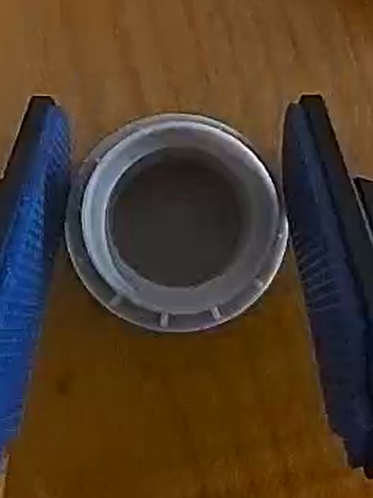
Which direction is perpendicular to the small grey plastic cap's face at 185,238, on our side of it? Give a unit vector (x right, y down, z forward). (-0.08, 0.05, -1.00)
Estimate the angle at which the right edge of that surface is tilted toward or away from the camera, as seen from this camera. Toward the camera by 5°
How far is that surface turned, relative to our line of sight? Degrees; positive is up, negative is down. -2
